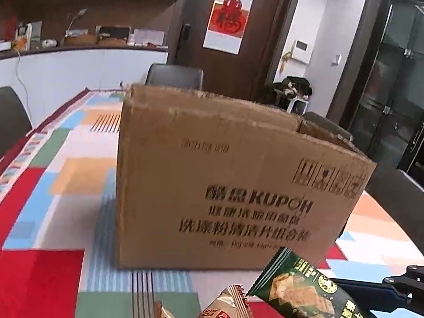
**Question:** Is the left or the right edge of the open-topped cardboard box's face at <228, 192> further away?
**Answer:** right

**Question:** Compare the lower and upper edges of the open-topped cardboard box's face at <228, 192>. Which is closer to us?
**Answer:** upper

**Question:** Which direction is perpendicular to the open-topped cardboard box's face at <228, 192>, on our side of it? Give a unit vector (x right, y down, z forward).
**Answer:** (0.22, 0.40, -0.89)

